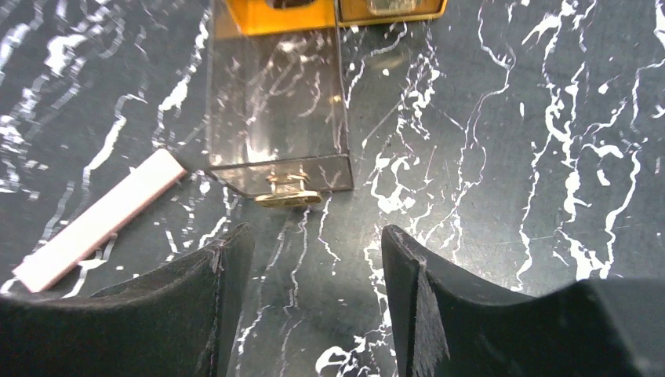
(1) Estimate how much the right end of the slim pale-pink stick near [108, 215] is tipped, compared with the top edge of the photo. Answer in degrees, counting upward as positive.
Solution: 40
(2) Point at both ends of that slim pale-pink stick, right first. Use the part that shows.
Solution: [175, 159] and [23, 286]
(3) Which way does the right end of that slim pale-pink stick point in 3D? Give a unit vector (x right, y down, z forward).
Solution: (0.75, -0.66, 0.08)
